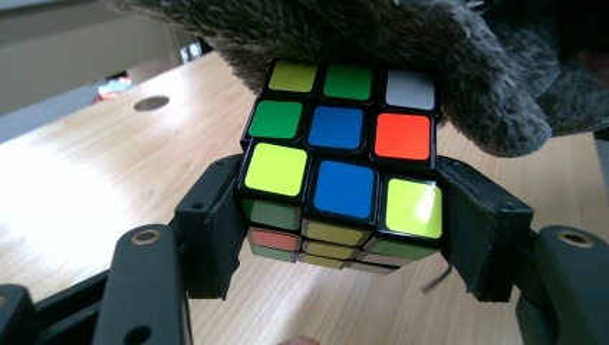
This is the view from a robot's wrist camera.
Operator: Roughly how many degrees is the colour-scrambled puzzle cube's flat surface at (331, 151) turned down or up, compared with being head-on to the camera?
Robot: 28 degrees up
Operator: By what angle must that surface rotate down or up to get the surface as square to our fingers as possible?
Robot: turn it 41 degrees down
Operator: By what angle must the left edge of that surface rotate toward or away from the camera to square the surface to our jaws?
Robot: turn it 1 degree toward the camera
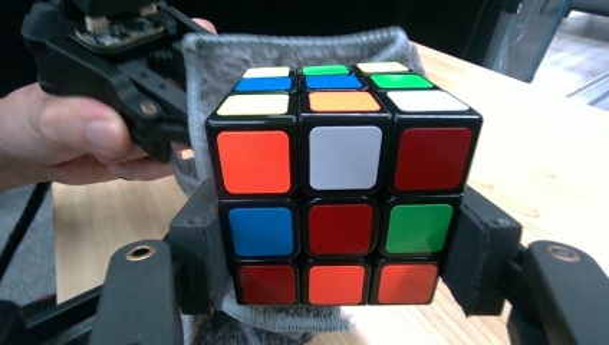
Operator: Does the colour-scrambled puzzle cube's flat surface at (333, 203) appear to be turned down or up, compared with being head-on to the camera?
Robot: down
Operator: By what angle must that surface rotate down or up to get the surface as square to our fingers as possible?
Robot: turn it 9 degrees up
